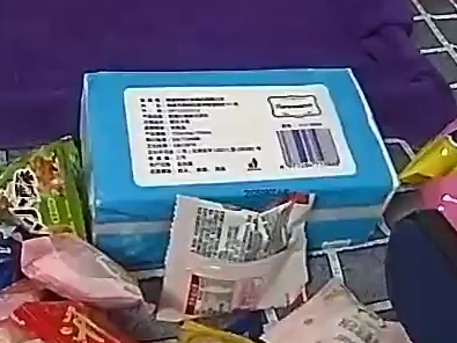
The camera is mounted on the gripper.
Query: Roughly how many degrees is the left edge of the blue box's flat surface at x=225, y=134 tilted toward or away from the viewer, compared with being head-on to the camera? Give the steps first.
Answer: Normal (right, down, forward): [0.18, -0.60, -0.78]
Result: 13 deg toward
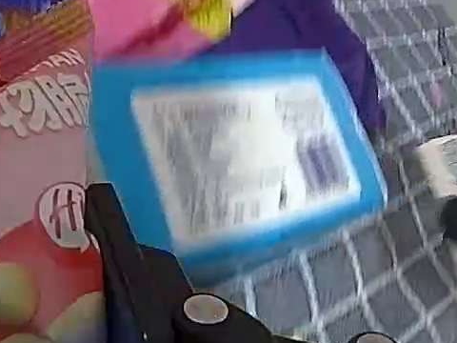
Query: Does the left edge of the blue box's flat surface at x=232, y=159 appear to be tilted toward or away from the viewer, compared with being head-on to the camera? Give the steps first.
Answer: Normal (right, down, forward): [0.57, -0.37, -0.73]
Result: toward
